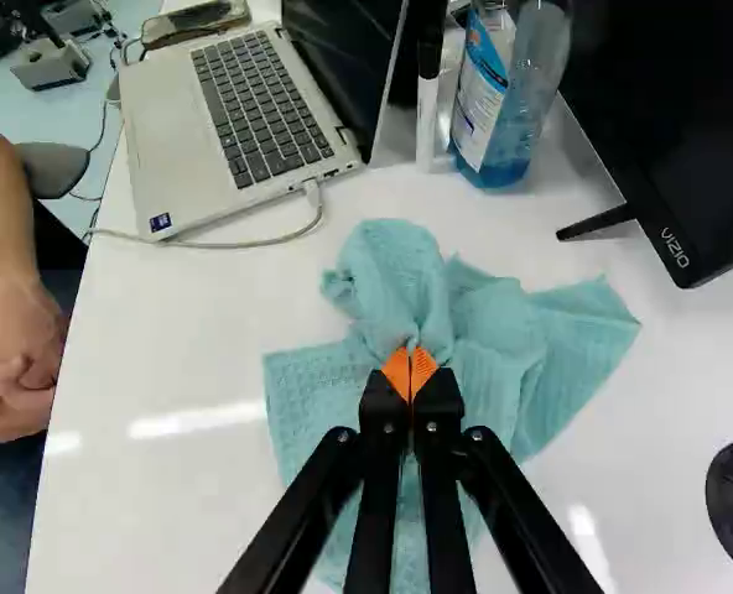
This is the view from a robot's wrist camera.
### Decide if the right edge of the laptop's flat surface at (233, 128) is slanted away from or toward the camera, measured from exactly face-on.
toward the camera

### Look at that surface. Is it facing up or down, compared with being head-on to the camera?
up

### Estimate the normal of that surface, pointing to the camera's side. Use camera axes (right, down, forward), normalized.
[-0.13, -0.41, -0.90]

